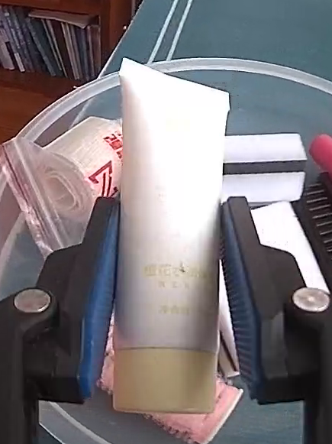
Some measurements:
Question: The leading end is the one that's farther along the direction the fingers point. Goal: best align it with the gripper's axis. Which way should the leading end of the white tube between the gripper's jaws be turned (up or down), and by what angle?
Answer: turn it down by 52 degrees

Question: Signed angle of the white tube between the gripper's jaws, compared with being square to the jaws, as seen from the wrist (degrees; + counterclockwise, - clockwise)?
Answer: -3

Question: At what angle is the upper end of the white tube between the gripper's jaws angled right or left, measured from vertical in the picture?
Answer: right by 2 degrees

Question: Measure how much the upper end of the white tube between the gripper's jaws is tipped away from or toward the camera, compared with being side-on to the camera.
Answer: away from the camera by 5 degrees

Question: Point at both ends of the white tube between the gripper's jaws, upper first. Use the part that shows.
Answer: (177, 60) and (162, 418)

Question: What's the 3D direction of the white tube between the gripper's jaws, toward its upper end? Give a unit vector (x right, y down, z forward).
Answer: (0.04, -0.99, 0.12)

